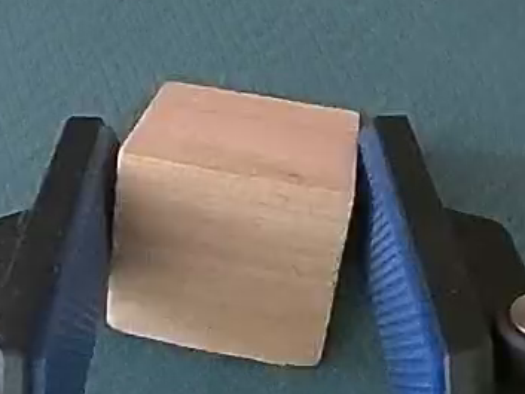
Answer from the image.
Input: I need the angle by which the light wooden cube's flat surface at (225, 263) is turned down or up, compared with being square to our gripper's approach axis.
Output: 0°
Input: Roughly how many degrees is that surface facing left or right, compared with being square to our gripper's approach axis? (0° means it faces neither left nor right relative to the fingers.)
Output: 10° left
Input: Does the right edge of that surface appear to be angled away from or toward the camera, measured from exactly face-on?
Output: Toward
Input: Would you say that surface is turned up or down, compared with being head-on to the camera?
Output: Down
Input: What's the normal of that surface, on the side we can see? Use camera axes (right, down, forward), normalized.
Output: x=-0.16, y=0.54, z=-0.82
